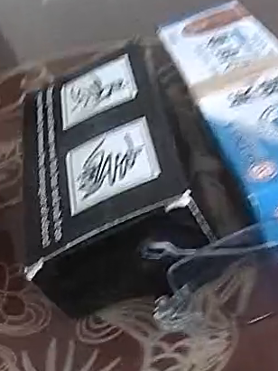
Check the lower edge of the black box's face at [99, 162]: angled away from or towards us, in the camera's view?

towards

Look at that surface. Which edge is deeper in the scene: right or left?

left

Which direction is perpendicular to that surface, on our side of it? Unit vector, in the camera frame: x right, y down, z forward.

(-0.41, -0.67, -0.62)

